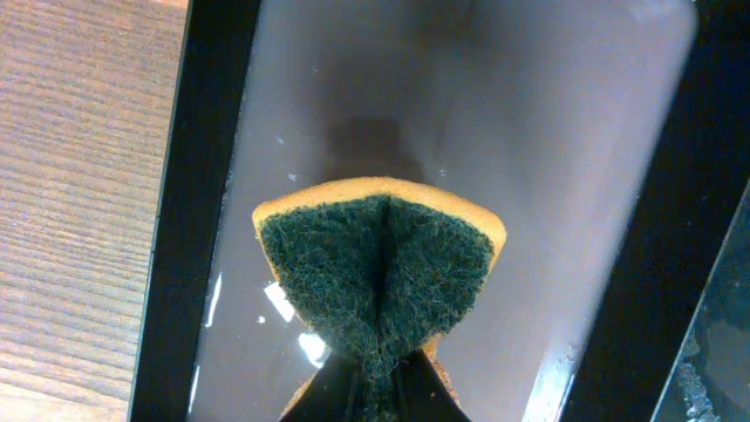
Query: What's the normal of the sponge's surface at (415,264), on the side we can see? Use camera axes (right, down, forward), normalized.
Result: (-0.05, -0.15, -0.99)
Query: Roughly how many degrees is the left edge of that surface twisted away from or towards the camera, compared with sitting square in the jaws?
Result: Away from the camera by 2°
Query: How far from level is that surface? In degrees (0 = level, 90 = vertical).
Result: 19°
